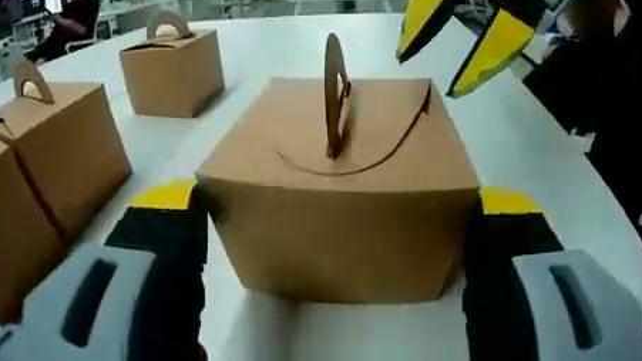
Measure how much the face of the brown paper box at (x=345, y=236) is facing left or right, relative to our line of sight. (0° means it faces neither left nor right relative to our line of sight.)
left by 7°
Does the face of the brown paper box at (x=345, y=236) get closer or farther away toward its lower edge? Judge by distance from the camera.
farther away
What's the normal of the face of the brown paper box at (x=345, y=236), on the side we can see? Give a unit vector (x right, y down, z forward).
x=-0.15, y=0.64, z=-0.75
